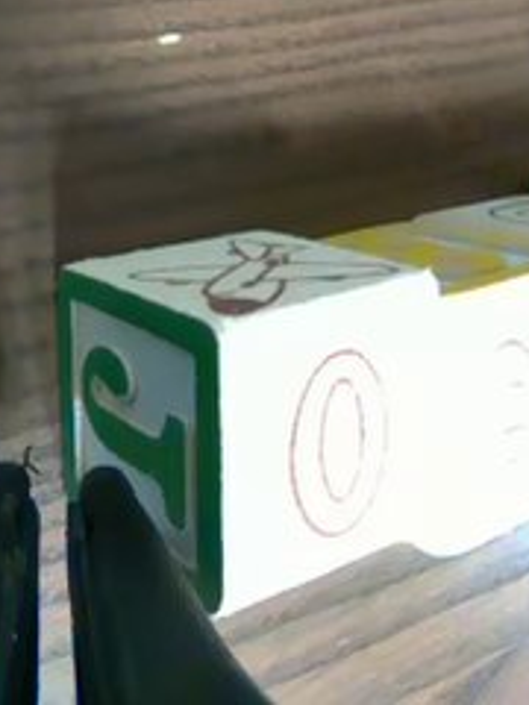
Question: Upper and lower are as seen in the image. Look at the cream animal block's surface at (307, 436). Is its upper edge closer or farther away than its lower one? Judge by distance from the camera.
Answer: Closer.

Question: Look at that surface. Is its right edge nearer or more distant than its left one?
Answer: More distant.

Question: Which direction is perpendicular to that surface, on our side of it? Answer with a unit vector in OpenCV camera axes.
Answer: x=0.65, y=0.23, z=-0.72

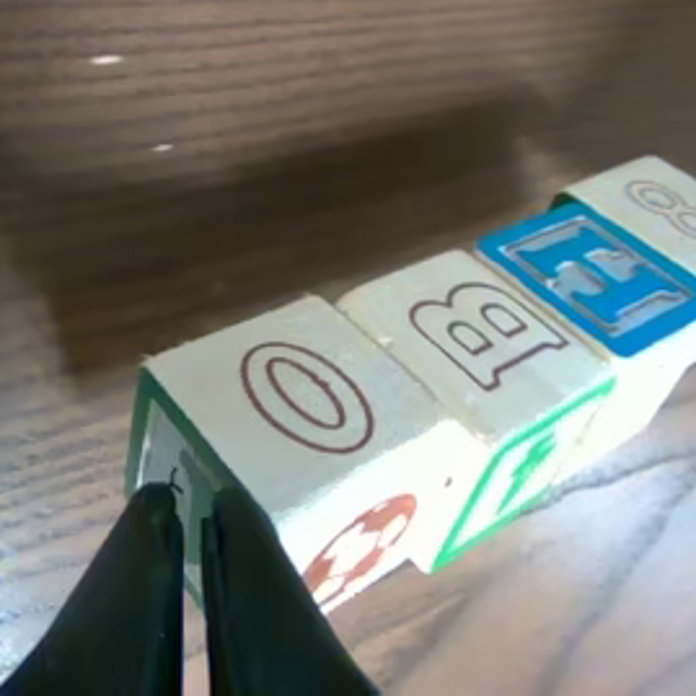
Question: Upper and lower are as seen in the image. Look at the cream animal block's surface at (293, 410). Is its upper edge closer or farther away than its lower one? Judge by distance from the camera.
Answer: Farther away.

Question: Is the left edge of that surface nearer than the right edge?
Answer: Yes.

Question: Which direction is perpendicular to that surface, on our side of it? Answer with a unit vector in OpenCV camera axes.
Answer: x=0.24, y=-0.66, z=-0.71

